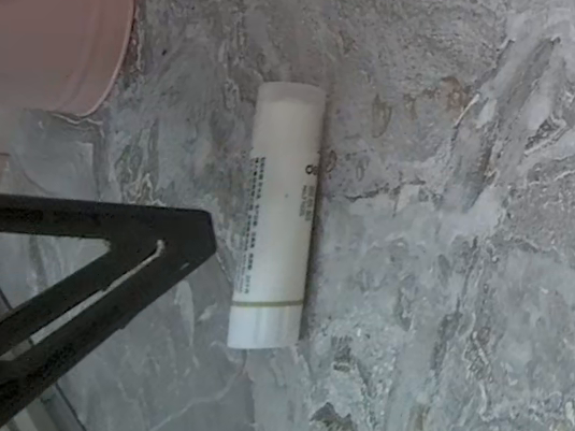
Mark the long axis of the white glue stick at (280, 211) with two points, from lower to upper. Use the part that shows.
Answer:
(263, 348) and (295, 83)
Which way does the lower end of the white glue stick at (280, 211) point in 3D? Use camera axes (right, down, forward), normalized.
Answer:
x=-0.07, y=1.00, z=-0.03
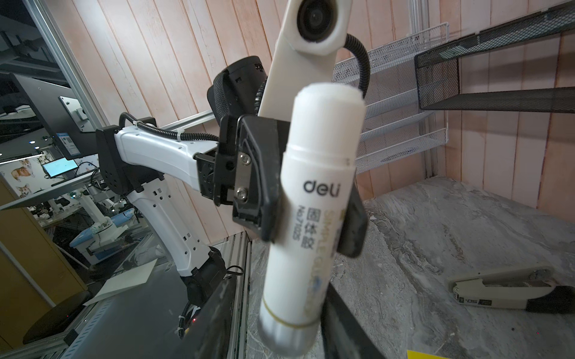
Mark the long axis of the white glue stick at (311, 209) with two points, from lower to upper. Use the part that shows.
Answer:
(284, 356) and (333, 83)
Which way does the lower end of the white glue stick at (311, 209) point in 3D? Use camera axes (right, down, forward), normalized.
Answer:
x=-0.15, y=0.96, z=0.24
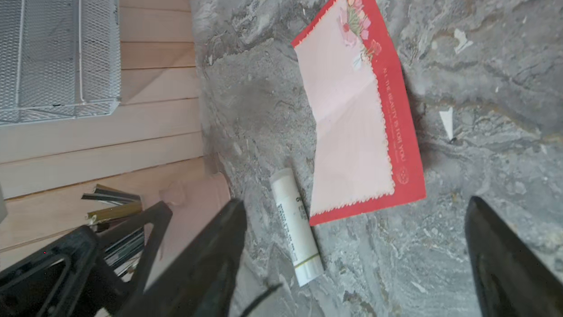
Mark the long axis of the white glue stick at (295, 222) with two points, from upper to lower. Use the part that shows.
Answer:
(279, 170) and (312, 280)
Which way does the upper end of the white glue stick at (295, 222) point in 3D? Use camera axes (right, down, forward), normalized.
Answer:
x=-0.34, y=-0.90, z=0.28
